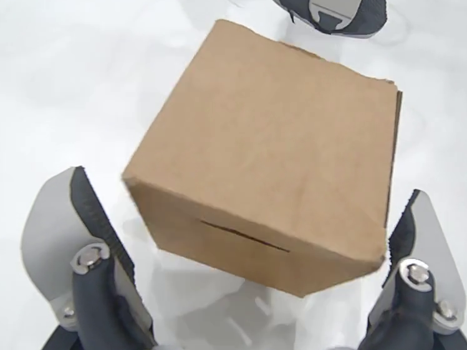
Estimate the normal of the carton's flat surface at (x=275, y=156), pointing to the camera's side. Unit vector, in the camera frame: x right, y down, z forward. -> x=0.10, y=-0.43, z=-0.90
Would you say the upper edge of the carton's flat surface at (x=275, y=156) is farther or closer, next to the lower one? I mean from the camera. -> Farther
